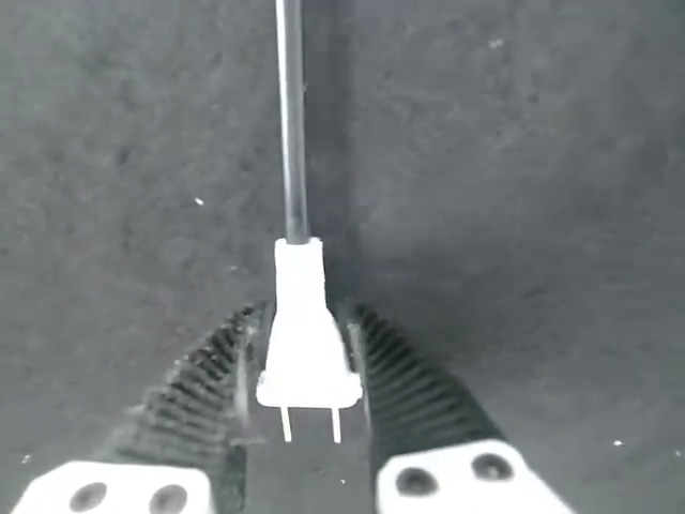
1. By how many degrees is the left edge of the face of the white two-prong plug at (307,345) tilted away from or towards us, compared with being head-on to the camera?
6° towards us
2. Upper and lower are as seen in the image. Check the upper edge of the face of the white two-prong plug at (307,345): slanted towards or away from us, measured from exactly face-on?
towards us
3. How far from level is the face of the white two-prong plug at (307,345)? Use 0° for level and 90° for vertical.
21°
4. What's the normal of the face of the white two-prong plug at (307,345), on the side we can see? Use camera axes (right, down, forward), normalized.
(0.17, 0.15, -0.97)
